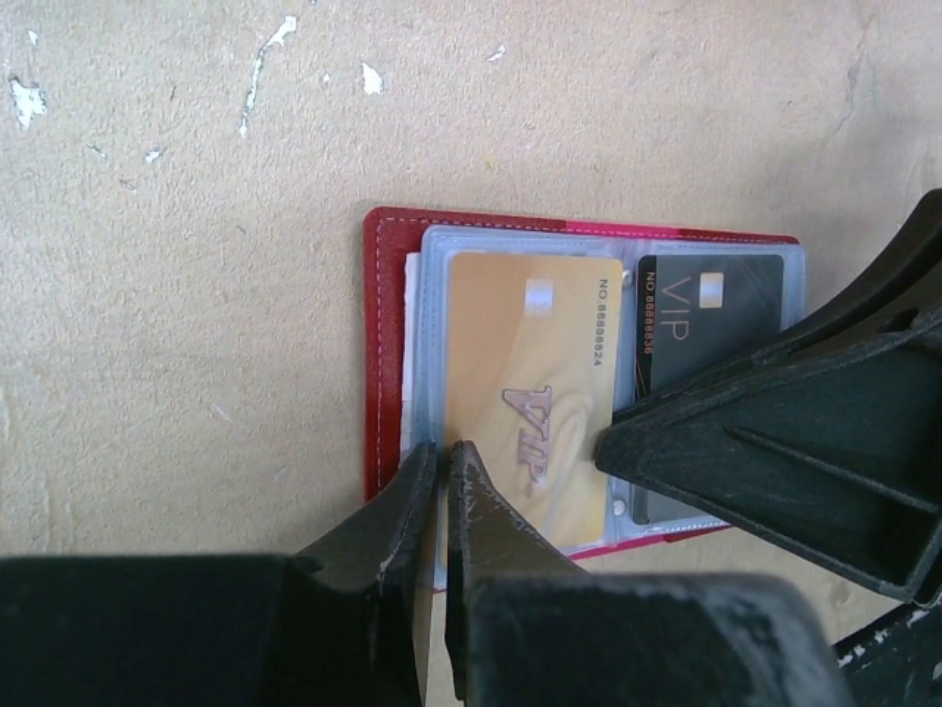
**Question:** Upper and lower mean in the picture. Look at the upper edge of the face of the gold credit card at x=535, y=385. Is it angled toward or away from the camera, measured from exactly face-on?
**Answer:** toward

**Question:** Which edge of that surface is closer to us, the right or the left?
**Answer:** left

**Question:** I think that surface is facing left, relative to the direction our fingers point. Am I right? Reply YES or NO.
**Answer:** NO

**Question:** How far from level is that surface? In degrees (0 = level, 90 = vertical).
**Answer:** 4°

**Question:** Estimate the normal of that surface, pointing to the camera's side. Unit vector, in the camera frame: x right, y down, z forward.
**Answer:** (0.42, 0.16, -0.89)

